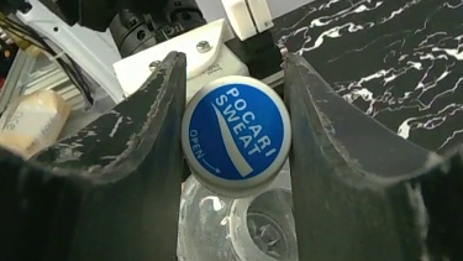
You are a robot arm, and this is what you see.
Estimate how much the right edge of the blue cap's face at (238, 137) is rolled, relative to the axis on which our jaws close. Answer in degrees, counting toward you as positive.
1
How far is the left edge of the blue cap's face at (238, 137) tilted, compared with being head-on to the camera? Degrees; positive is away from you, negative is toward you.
2
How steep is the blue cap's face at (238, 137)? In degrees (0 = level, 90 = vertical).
36°
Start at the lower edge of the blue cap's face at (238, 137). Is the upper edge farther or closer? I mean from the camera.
Farther
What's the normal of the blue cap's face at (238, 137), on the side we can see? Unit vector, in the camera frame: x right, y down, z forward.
(-0.04, -0.18, -0.98)
